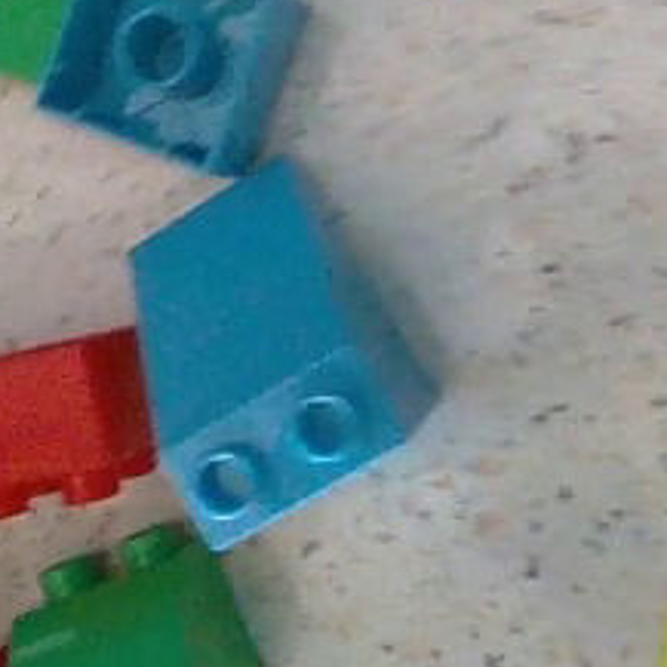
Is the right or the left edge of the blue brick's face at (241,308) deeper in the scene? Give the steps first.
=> Normal (right, down, forward): (-0.47, -0.50, -0.72)
Result: The left edge
